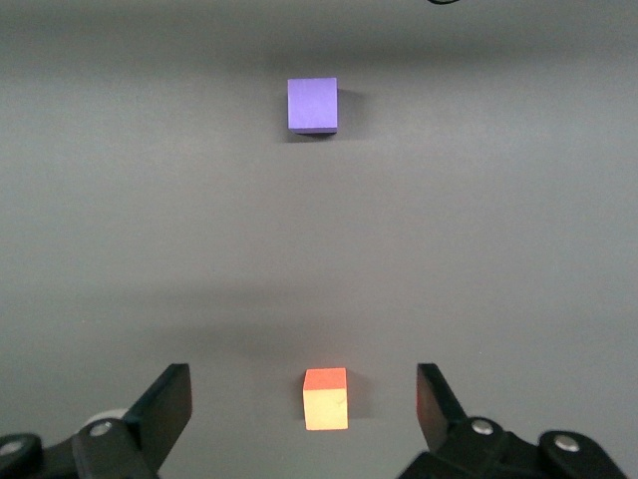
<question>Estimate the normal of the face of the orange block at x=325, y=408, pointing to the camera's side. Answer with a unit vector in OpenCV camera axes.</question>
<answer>(-0.04, 0.19, -0.98)</answer>
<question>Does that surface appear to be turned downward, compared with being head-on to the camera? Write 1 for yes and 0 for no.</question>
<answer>1</answer>
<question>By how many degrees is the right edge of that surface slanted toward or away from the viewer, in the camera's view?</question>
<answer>toward by 2°</answer>
